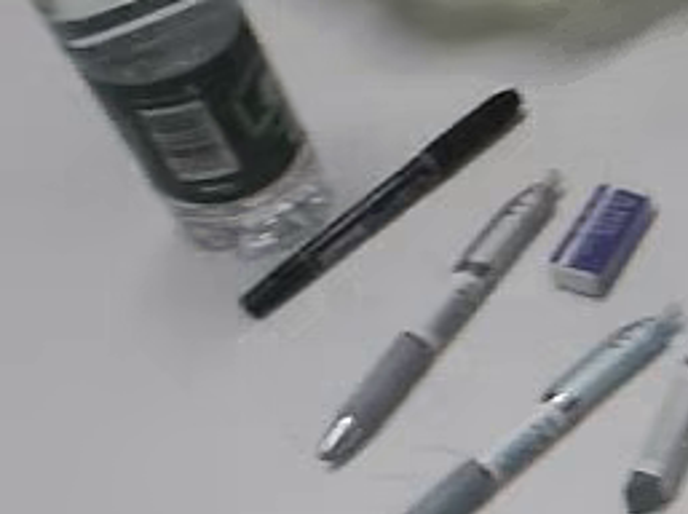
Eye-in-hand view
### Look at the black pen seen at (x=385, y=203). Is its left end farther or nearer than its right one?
Nearer

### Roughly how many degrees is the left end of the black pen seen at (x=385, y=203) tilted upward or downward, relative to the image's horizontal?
38 degrees downward

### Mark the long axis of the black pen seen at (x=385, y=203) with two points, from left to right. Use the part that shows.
(x=247, y=311) and (x=519, y=96)

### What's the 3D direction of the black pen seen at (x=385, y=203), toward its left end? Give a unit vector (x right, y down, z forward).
x=-0.73, y=0.62, z=-0.28

